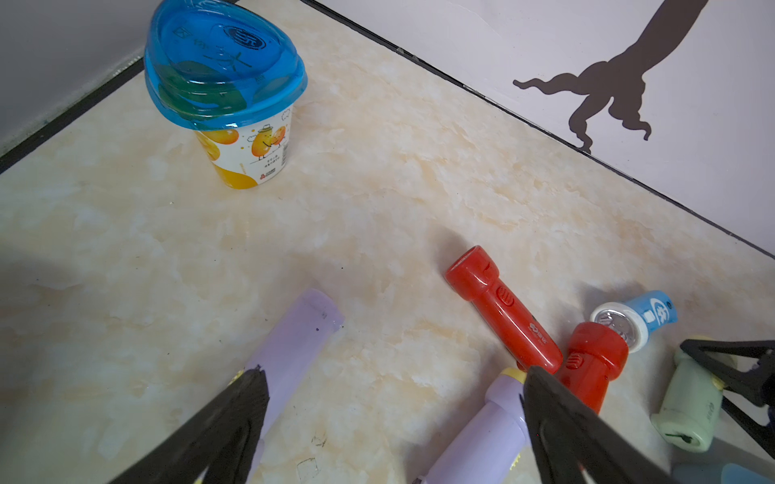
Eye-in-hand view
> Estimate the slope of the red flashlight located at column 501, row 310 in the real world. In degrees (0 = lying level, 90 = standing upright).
4 degrees
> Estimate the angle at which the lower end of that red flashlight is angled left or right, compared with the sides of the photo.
Right by 39 degrees
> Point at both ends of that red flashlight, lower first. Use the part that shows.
column 552, row 374 and column 459, row 258
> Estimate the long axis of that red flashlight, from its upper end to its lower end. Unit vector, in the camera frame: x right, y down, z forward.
x=0.64, y=0.77, z=-0.08
